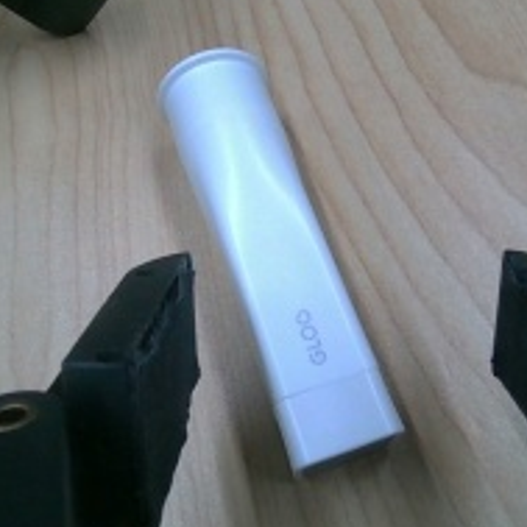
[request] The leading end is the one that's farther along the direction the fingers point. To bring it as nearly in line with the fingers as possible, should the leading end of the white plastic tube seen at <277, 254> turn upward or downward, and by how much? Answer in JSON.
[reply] {"turn": "down", "degrees": 47}
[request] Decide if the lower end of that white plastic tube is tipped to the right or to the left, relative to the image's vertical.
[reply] Right.
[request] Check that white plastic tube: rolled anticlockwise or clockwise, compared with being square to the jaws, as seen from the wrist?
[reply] Anticlockwise.
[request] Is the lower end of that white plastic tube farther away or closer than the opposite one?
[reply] Closer.
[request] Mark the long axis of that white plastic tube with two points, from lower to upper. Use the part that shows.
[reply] <357, 452> and <196, 55>
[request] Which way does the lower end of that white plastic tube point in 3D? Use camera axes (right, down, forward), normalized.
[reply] [0.33, 0.85, -0.40]
